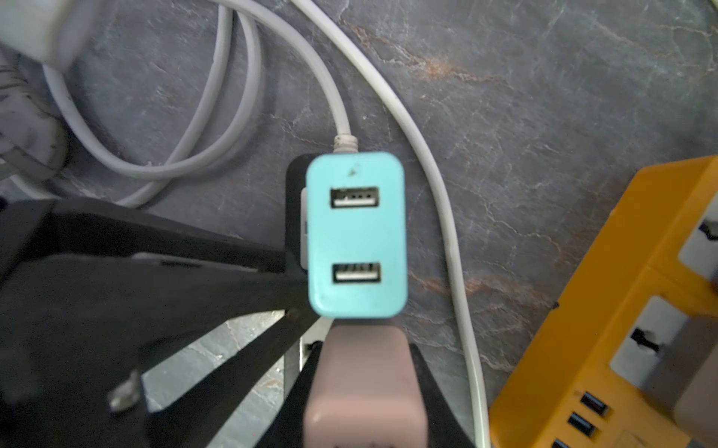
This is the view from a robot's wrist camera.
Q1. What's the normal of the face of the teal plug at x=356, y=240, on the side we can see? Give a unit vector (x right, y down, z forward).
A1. [-0.07, 0.01, -1.00]

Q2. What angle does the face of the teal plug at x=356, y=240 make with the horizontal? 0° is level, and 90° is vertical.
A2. 1 degree.

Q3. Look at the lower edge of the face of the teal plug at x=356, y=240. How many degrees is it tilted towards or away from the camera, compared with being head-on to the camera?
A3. Away from the camera by 4 degrees.

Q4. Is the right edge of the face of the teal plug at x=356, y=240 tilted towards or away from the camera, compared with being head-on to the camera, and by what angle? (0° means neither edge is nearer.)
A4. Towards the camera by 4 degrees.

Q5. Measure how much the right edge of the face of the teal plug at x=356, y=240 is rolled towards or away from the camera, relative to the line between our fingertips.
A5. Towards the camera by 4 degrees.

